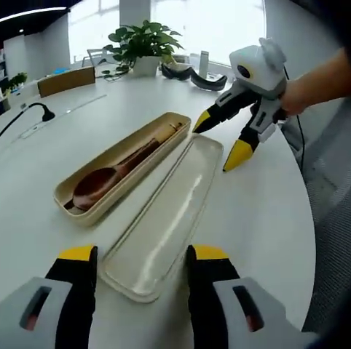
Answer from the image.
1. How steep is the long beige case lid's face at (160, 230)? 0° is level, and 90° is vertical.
0 degrees.
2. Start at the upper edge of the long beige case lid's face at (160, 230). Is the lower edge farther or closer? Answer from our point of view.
Closer.
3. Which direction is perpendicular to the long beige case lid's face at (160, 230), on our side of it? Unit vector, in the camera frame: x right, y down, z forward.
x=0.15, y=-0.71, z=-0.69
